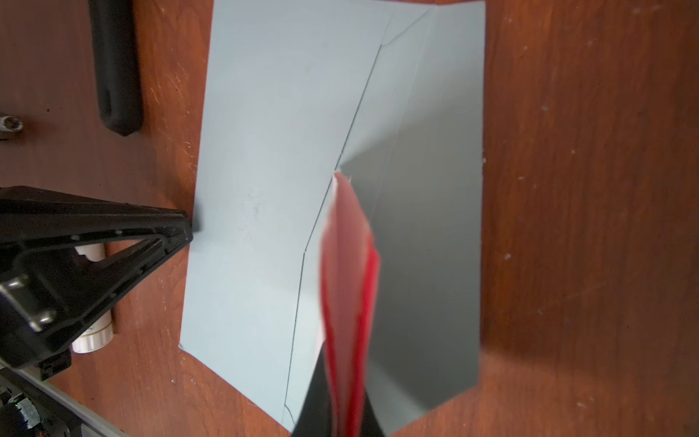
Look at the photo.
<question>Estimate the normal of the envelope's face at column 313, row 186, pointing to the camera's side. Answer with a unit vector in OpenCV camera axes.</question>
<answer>[-0.33, 0.18, -0.93]</answer>
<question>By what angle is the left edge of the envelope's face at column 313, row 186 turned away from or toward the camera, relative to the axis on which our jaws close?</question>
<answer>23° away from the camera</answer>
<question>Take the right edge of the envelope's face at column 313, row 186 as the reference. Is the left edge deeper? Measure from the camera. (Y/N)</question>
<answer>Y</answer>
